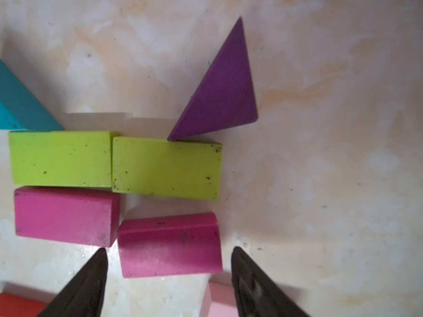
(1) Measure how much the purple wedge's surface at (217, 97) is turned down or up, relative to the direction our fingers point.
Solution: up by 21°
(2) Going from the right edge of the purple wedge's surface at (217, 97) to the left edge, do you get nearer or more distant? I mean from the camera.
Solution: nearer
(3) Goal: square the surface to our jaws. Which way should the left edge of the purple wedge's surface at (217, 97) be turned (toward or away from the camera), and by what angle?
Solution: turn it toward the camera by 5°
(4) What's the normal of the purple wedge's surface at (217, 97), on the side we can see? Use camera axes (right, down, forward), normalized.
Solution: [0.14, 0.10, -0.98]
